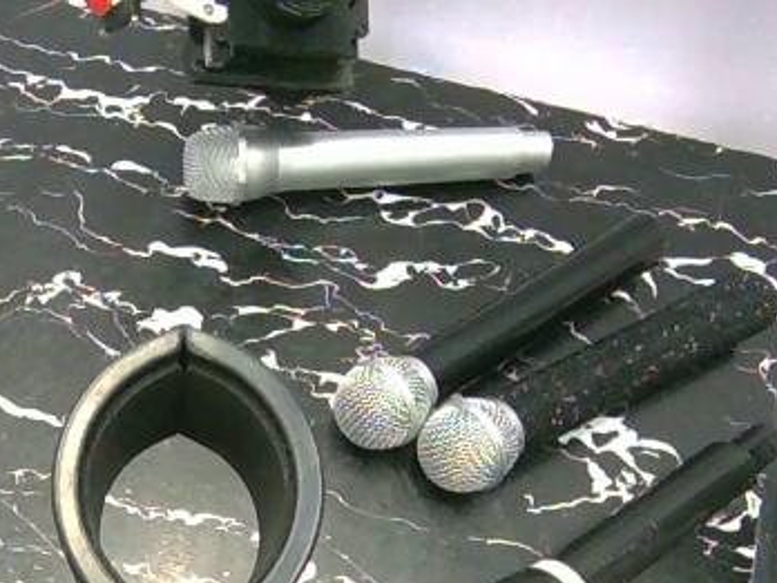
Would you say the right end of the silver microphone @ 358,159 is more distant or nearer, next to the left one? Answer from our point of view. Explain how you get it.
Ends: right 551,150; left 183,168
Axis, left to right (right, down, forward): (0.91, -0.03, 0.42)
Result: more distant

